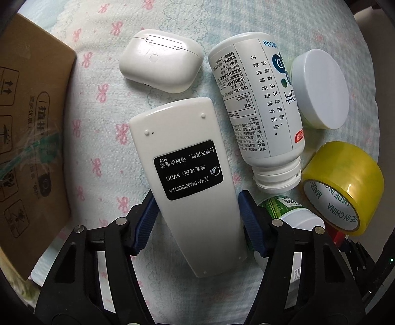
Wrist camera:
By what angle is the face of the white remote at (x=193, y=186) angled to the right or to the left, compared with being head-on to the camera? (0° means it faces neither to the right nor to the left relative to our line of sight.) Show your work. Normal (right, down, forward): [0.17, 0.19, -0.97]
Result: Right by 9°
